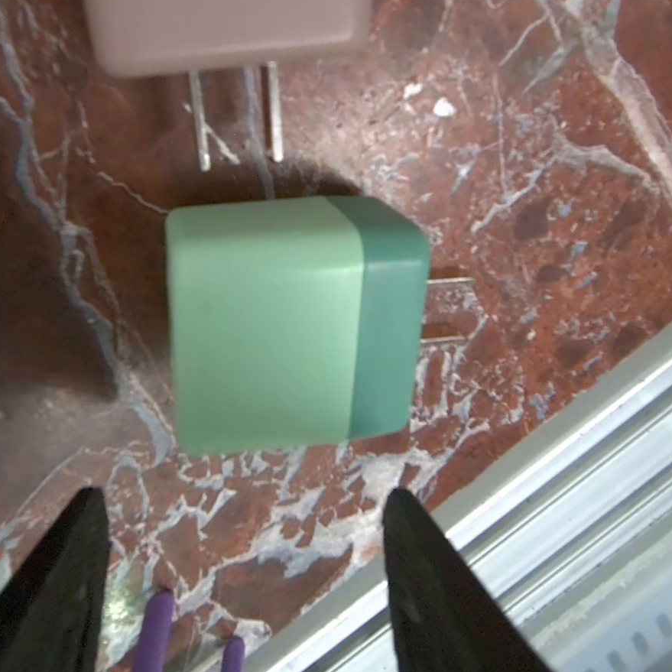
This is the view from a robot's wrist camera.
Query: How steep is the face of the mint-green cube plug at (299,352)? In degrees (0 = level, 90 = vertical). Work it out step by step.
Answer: Normal (right, down, forward): [0.32, 0.48, -0.81]
Up: [0.36, 0.49, -0.80]
Result: 2 deg
